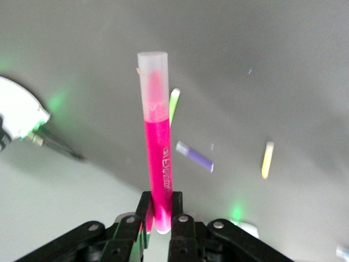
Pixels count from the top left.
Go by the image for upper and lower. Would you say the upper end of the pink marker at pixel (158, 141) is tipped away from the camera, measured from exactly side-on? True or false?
false
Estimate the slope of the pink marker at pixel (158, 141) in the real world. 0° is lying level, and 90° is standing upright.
22 degrees
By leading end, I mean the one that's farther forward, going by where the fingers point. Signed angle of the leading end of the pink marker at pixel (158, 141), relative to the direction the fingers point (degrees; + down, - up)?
66
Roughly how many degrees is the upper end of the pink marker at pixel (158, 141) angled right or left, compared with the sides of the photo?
left by 5 degrees
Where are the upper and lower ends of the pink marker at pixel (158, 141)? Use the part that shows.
(151, 52) and (165, 233)
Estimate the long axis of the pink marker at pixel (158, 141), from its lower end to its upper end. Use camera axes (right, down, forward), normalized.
[-0.03, -0.88, -0.48]
